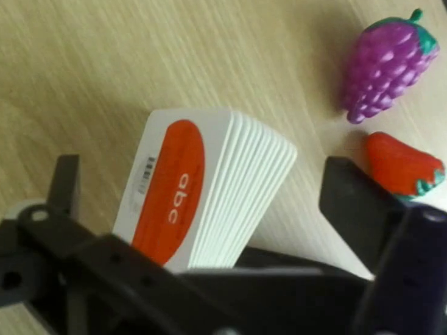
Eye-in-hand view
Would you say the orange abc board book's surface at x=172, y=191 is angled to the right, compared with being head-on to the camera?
No
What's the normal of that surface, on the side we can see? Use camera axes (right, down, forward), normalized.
x=-0.80, y=-0.29, z=-0.52
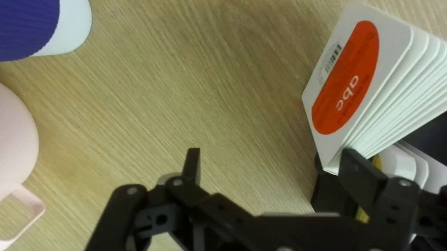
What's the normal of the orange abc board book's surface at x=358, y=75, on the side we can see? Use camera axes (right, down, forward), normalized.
x=-0.97, y=-0.21, z=-0.12
